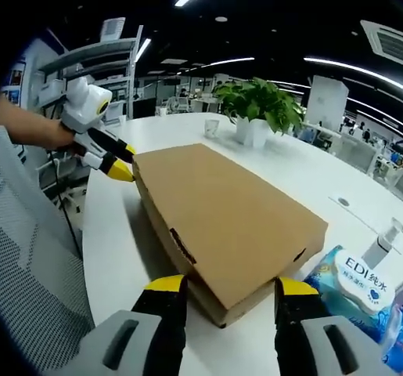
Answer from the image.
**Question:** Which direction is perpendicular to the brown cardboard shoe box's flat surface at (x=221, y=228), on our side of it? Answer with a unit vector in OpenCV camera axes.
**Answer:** [0.01, -0.84, -0.54]

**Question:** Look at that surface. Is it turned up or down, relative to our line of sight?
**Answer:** up

